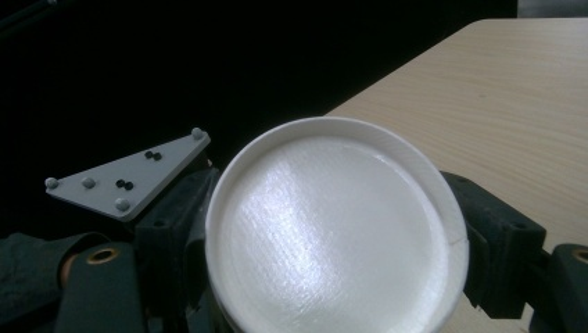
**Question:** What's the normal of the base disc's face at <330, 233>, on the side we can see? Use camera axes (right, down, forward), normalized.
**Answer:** [0.01, -0.47, -0.88]

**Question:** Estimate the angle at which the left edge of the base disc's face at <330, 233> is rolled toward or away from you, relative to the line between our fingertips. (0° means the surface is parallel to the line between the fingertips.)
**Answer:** 0°

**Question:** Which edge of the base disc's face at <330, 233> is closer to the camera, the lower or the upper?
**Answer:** lower

